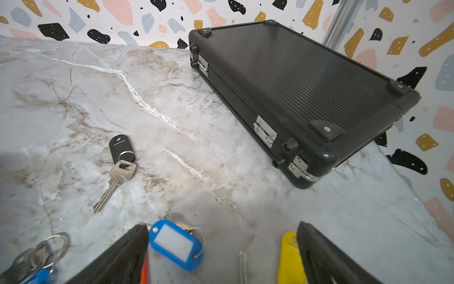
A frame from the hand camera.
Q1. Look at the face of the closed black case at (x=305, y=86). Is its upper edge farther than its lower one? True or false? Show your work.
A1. Normal (right, down, forward): [0.09, -0.63, -0.77]
Result: true

